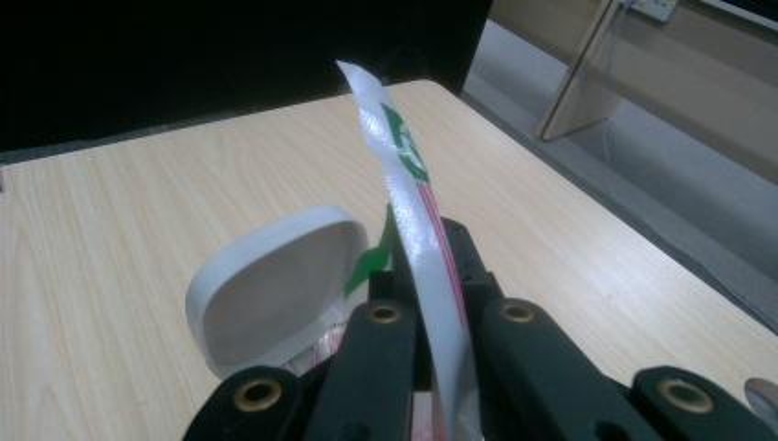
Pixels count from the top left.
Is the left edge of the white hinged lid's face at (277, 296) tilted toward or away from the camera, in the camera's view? Toward
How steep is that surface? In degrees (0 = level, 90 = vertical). 88 degrees
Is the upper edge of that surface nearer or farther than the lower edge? Nearer
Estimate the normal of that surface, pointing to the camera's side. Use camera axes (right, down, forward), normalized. [0.69, 0.62, -0.38]
